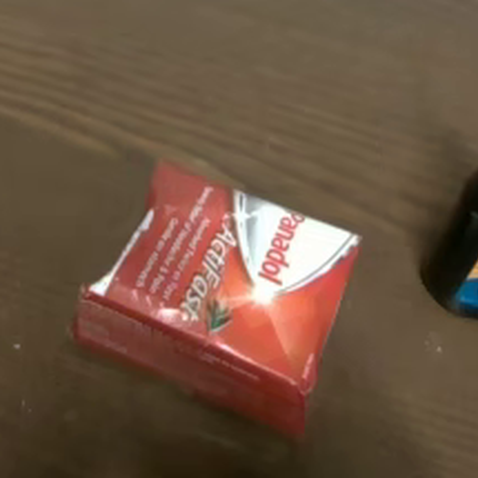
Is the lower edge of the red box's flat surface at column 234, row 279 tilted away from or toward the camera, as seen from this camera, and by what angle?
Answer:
toward by 28°
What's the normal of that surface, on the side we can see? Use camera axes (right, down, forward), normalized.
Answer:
x=0.16, y=-0.50, z=-0.85
